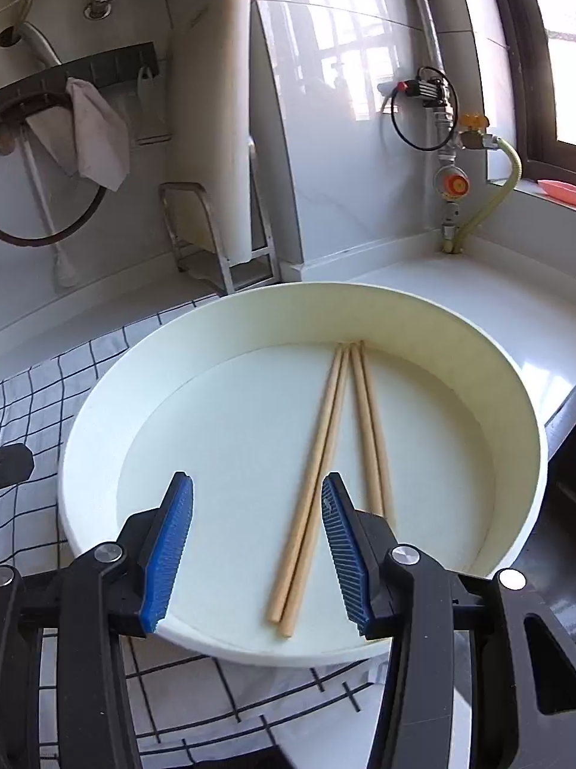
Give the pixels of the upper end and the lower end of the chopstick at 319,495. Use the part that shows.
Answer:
345,350 and 283,636
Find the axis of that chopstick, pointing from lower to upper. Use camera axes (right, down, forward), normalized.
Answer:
(0.21, -0.65, 0.73)
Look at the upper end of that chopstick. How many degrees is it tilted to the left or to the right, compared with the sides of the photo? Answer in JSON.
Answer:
{"direction": "right", "degrees": 12}
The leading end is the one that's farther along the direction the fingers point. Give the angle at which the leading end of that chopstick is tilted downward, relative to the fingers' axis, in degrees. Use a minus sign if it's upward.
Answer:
-30
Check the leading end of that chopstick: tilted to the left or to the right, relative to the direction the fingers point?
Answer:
right
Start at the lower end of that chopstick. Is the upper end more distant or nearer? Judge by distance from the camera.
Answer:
more distant
